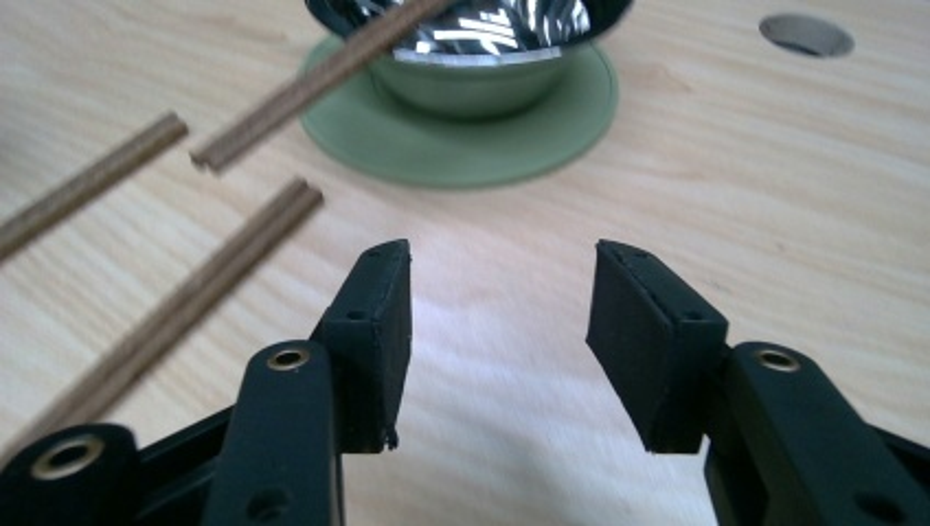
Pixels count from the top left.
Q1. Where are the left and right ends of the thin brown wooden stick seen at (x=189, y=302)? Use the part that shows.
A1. (x=20, y=460) and (x=313, y=186)

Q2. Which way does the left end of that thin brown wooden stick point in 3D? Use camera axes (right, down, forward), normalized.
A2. (-0.51, 0.71, -0.49)

